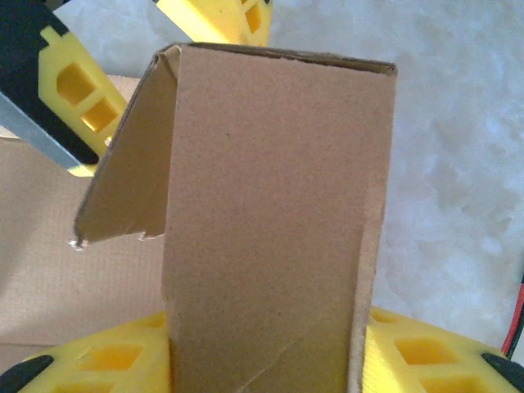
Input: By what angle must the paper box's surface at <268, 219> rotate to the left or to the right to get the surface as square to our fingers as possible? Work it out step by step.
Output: Normal (right, down, forward): x=0.10, y=0.04, z=-0.99
Fingers: x=0.00, y=-0.43, z=0.91
Result: Turn it 6 deg to the left
